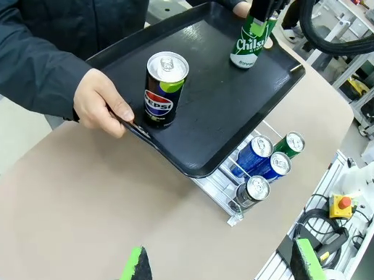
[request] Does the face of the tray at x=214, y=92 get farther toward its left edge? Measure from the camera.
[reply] Nope
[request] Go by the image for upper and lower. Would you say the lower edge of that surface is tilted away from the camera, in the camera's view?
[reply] Nope
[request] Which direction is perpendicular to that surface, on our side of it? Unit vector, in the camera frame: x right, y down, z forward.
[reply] x=0.18, y=-0.42, z=-0.89
